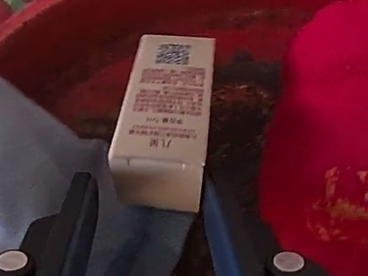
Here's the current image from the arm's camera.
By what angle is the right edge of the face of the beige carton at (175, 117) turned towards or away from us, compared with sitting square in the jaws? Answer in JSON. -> {"direction": "towards", "degrees": 3}
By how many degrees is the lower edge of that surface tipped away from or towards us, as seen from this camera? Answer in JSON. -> {"direction": "towards", "degrees": 40}
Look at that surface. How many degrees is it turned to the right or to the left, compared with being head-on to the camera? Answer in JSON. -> {"direction": "right", "degrees": 1}
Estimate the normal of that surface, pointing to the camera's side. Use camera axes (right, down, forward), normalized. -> [0.03, -0.60, -0.80]
